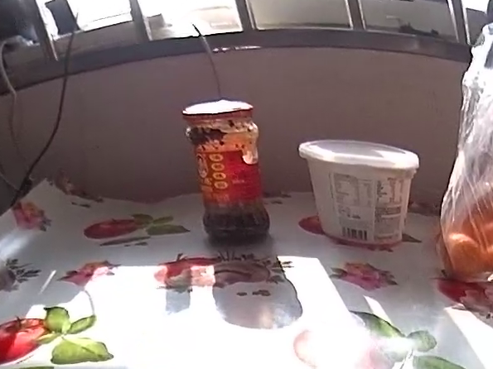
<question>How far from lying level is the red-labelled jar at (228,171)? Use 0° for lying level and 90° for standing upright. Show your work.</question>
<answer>Ends: upper (215,100); lower (238,242)
Axis, lower to upper (right, down, forward): [-0.09, -0.97, -0.24]
Up: [-0.09, -0.97, -0.24]
Result: 90°</answer>
